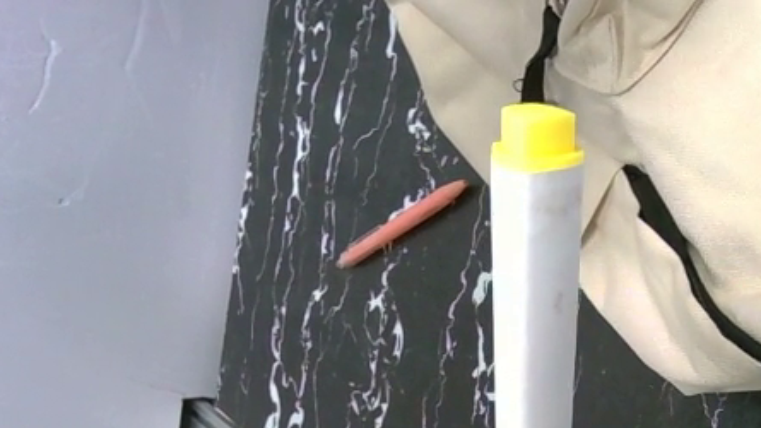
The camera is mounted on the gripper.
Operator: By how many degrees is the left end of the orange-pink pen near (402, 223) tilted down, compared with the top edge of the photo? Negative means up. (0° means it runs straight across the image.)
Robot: 32
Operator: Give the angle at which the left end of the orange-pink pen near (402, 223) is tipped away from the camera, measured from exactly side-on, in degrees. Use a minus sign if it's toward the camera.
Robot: 49
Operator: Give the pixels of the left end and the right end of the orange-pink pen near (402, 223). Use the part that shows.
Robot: (336, 265) and (466, 182)
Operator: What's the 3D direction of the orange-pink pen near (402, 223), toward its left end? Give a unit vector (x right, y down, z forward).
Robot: x=-0.54, y=0.37, z=0.75
